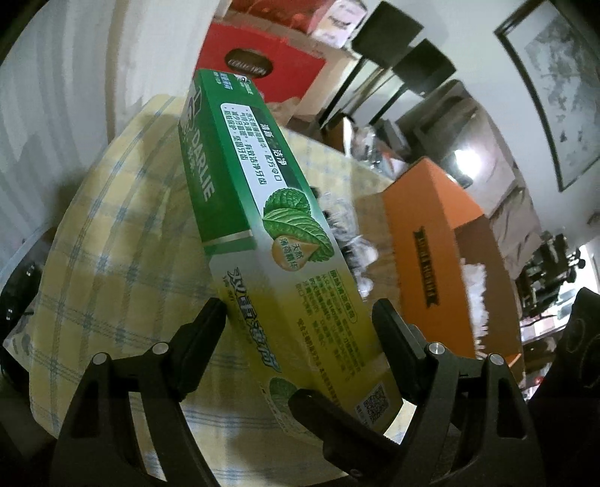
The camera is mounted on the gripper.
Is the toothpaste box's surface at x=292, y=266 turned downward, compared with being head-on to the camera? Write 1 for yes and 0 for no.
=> 0
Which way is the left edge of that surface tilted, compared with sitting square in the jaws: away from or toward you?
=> Toward
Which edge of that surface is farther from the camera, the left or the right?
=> The right edge
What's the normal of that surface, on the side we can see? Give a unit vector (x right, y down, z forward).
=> (0.51, -0.40, -0.76)
